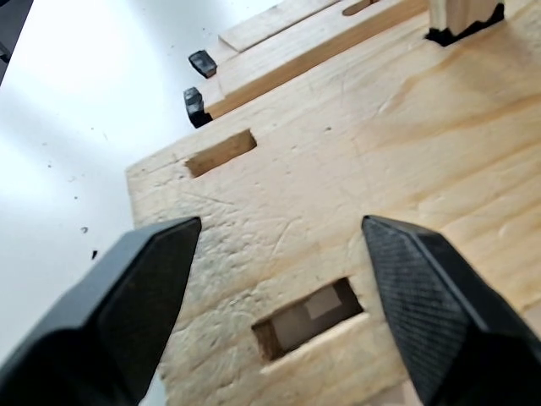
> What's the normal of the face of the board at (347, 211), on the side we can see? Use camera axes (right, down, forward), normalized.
(-0.18, -0.42, -0.89)
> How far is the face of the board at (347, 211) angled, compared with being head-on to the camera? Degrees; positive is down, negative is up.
-23
